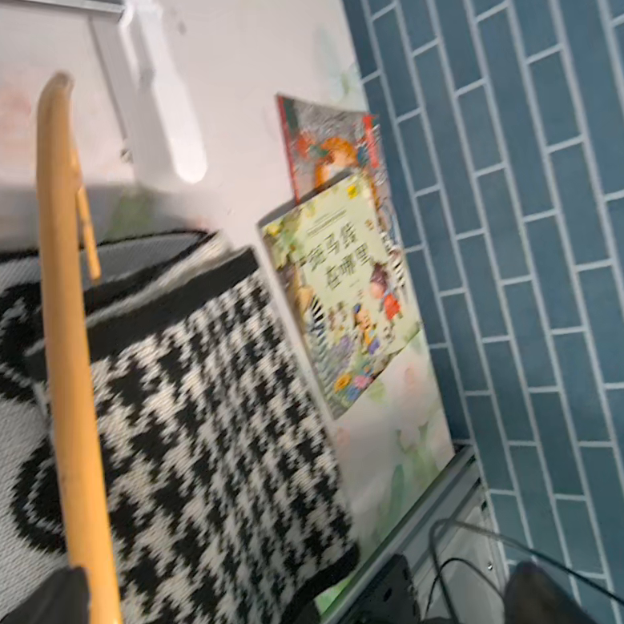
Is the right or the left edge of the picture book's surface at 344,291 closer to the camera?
left
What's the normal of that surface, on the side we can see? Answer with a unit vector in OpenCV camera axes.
x=0.75, y=-0.08, z=-0.66
